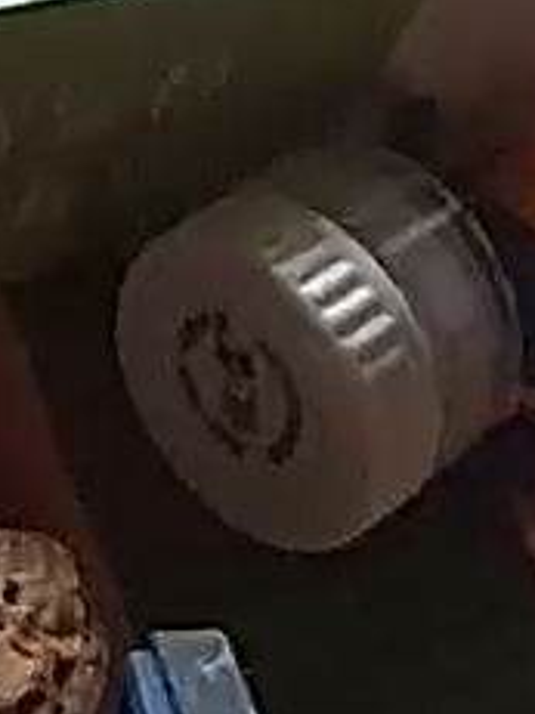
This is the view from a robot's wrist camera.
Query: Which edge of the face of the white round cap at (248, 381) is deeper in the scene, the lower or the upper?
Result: lower
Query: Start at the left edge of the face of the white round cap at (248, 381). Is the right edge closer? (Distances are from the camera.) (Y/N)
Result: Y
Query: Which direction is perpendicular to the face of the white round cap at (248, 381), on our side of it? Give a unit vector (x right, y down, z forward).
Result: x=-0.62, y=0.40, z=-0.67
